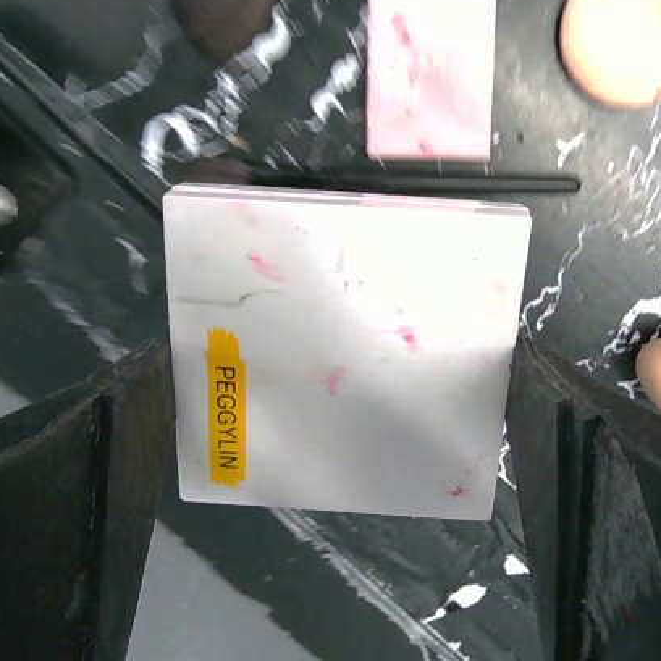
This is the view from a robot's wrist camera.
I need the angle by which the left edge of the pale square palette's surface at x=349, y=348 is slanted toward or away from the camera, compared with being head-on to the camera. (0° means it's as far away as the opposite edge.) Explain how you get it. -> Normal (right, down, forward): [-0.07, 0.36, -0.93]
Result: Away by 3 degrees
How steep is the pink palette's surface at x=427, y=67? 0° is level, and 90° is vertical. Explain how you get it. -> Normal (right, down, forward): [-0.15, 0.27, -0.95]
Up: [-0.15, 0.29, -0.95]
Result: 1 degree
